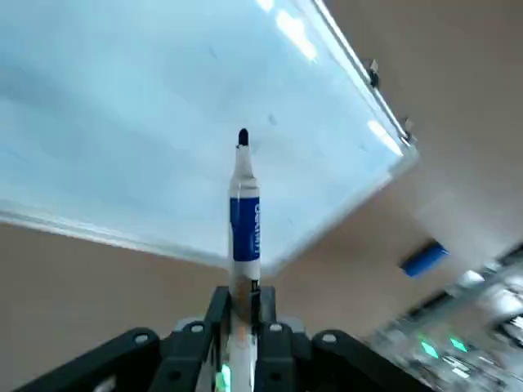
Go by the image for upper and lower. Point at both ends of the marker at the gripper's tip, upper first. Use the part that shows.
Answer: x=244, y=129 and x=244, y=391
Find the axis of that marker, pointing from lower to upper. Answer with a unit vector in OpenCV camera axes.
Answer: (0.00, -1.00, -0.05)
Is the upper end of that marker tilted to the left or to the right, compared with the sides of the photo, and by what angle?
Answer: 0°.
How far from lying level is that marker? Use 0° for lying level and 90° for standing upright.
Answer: 42°.
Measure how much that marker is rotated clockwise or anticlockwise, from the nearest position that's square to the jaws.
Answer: Clockwise by 1°.
